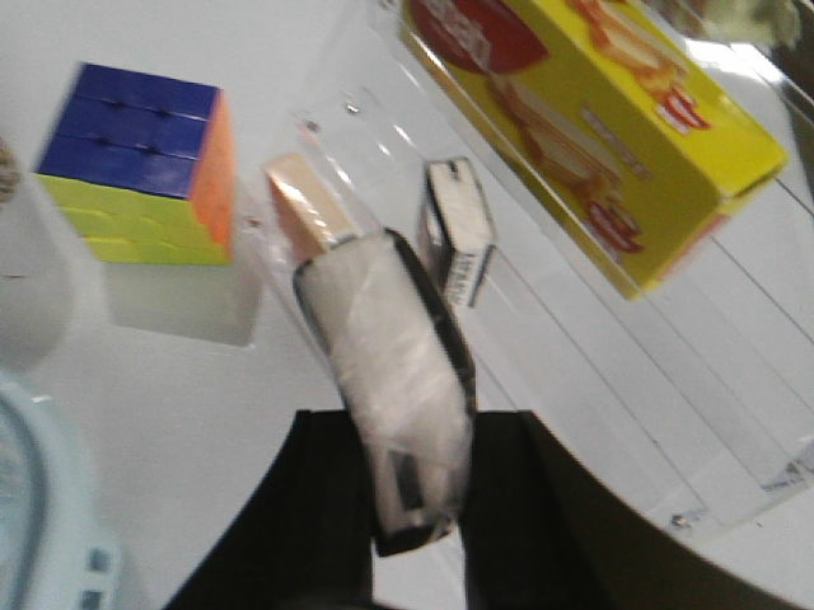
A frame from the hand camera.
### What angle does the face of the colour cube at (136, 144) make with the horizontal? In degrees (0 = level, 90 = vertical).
1 degree

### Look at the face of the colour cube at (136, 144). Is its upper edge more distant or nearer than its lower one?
more distant

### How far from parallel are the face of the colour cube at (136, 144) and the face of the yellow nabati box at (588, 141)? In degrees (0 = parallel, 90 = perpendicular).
90 degrees

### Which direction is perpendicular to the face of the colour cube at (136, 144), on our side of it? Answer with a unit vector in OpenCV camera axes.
x=0.11, y=-0.41, z=-0.91

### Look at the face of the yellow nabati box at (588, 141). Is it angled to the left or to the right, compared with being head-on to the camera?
left

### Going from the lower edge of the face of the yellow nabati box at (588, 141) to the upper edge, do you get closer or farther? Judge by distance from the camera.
closer

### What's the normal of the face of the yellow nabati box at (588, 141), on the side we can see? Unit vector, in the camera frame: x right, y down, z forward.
x=-0.80, y=0.50, z=-0.33

